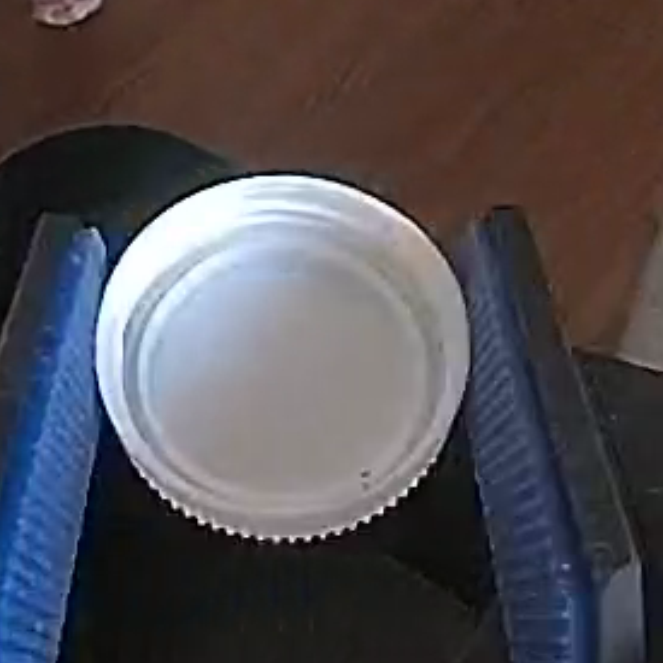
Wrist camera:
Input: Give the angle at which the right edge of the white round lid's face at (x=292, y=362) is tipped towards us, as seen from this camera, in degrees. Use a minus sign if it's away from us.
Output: 6
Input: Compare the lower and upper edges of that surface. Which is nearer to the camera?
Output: Lower
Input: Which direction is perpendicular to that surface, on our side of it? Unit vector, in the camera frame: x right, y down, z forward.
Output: (-0.07, -0.21, -0.98)
